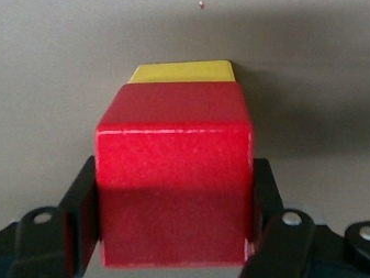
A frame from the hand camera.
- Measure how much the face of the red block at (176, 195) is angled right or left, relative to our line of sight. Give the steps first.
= Normal (right, down, forward): (-0.05, 0.35, -0.94)
Result: left by 4°
